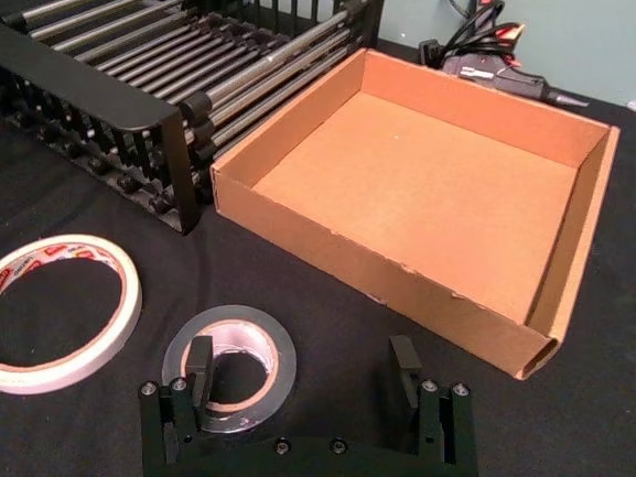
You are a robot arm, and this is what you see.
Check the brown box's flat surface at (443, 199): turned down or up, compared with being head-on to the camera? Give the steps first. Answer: Normal (right, down, forward): (0.07, -0.65, -0.75)
Result: Up.
